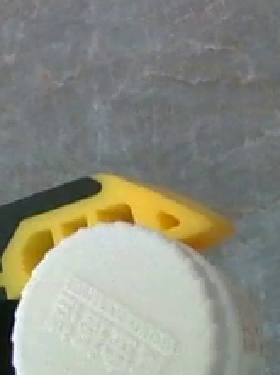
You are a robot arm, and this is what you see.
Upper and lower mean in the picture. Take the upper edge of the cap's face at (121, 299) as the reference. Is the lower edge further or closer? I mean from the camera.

Closer

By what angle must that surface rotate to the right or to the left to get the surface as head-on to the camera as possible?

Turn it to the right by 18 degrees

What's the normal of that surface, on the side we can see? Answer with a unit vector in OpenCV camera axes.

(-0.28, -0.27, -0.92)

